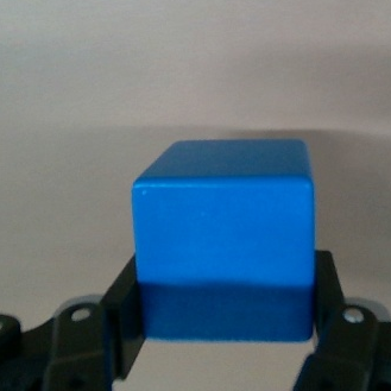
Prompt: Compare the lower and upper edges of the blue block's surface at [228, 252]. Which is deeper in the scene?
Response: the lower edge

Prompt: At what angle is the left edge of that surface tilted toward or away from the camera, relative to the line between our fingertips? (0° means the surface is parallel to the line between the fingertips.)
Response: away from the camera by 4°

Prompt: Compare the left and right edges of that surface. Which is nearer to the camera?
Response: the right edge

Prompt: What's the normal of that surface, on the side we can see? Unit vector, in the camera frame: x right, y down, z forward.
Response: x=-0.21, y=0.27, z=-0.94

